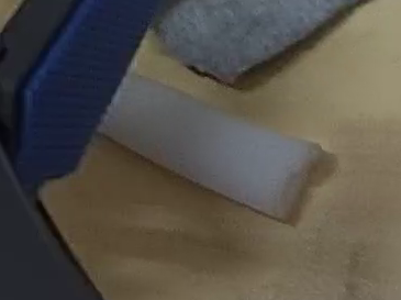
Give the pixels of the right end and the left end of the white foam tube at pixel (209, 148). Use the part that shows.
(308, 191) and (113, 98)
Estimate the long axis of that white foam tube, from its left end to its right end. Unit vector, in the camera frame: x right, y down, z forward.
[0.72, 0.34, -0.60]
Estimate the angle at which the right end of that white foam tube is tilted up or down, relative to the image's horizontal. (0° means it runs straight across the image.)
25° down
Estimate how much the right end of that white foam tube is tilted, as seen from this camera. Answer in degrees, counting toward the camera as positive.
37
